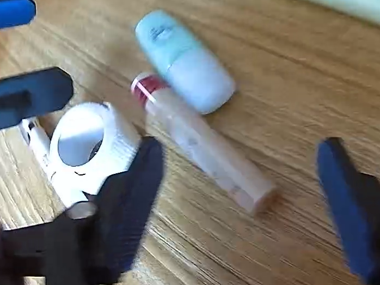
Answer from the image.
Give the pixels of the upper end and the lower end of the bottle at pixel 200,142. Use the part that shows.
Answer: 137,76 and 266,205
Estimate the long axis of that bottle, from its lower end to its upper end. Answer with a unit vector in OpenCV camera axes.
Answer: (-0.60, -0.63, 0.49)
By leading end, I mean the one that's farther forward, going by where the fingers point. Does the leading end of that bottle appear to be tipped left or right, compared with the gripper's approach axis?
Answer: left
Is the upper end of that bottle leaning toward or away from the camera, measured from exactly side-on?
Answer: away
